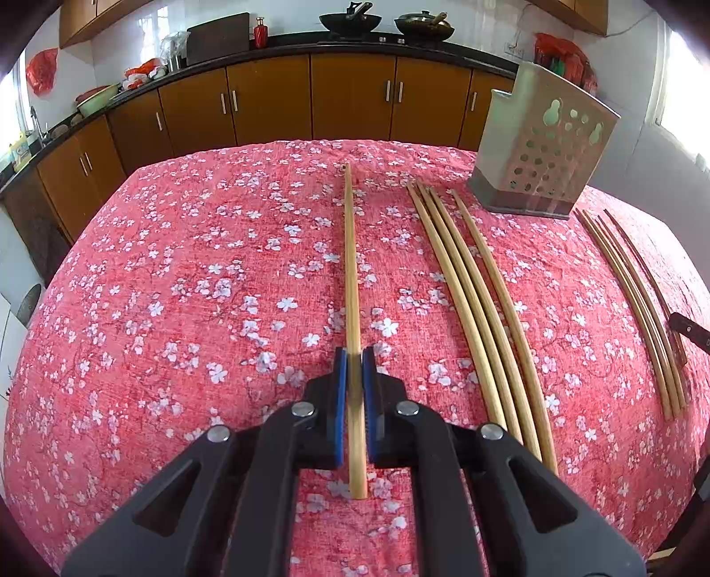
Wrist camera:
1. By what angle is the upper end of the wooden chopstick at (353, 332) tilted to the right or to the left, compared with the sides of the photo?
to the left by 2 degrees
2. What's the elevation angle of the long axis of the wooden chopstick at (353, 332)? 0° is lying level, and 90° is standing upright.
0 degrees
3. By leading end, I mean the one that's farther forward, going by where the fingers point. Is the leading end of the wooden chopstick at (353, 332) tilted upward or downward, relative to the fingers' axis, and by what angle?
upward by 36 degrees
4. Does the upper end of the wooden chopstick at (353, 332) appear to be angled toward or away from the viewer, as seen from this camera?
away from the viewer
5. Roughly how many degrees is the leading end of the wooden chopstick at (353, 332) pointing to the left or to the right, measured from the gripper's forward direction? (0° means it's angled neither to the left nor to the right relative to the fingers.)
to the left by 2 degrees
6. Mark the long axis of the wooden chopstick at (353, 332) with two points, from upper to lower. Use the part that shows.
(347, 163) and (359, 499)
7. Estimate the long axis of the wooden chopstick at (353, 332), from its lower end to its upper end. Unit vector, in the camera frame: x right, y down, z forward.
(-0.03, -0.78, 0.63)
